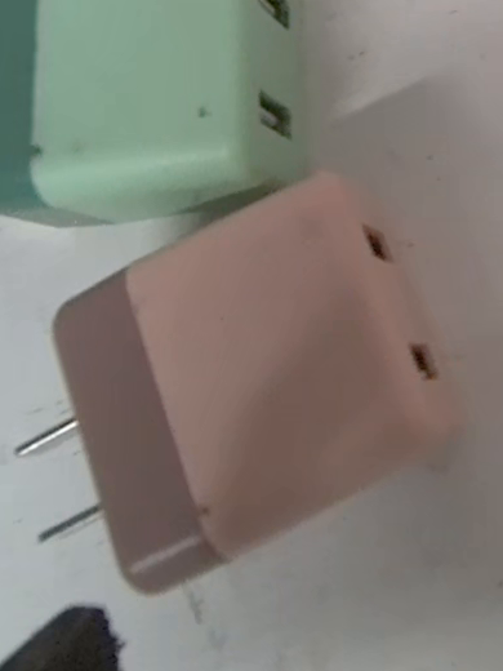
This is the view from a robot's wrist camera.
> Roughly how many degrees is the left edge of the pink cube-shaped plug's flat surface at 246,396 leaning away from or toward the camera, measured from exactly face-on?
21 degrees away.
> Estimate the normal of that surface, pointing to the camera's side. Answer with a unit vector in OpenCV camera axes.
[-0.36, -0.01, -0.93]
